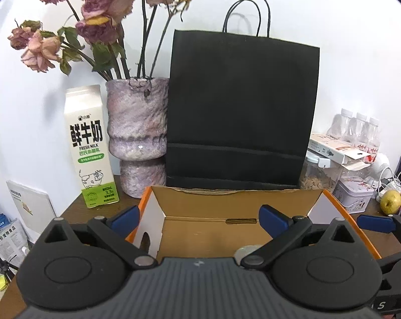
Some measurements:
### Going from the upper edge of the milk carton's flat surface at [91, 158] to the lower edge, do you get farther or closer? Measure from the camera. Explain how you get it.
Normal (right, down, forward): (0.52, 0.36, -0.78)
Result: farther

